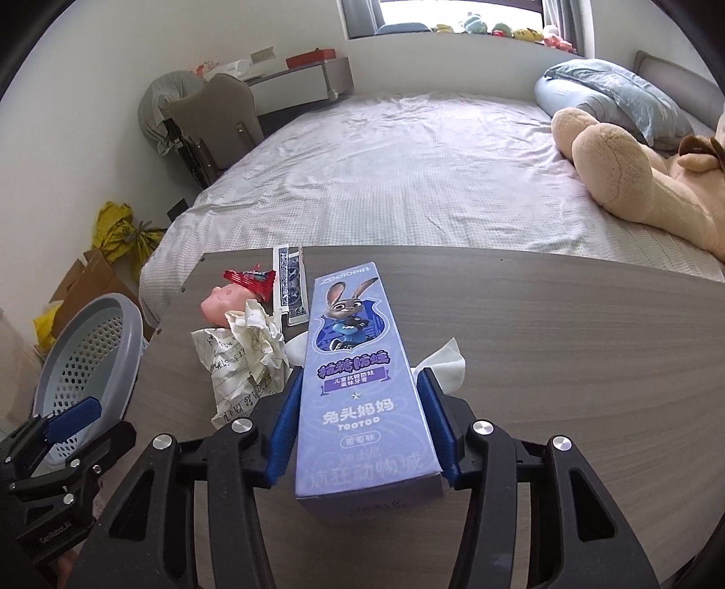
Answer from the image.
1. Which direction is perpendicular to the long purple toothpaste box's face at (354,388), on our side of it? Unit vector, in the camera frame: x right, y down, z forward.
[-0.21, -0.83, -0.51]
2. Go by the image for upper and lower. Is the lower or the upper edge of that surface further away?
upper
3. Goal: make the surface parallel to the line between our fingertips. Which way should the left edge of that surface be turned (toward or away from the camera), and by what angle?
turn it 13° toward the camera
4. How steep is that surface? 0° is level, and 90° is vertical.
18°
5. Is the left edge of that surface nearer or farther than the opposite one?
farther
